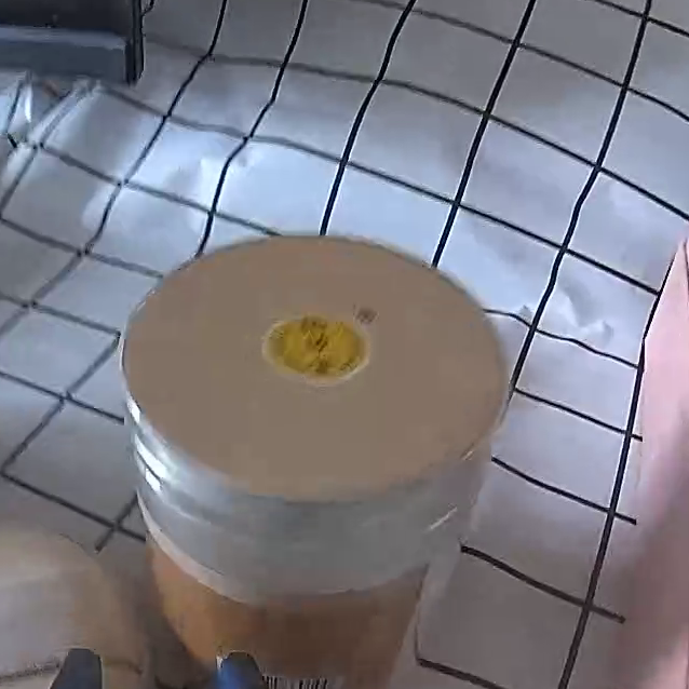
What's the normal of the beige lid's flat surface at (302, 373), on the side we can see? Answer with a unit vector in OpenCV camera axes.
(0.03, -0.71, -0.71)
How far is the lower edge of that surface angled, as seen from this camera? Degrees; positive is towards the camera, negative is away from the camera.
43
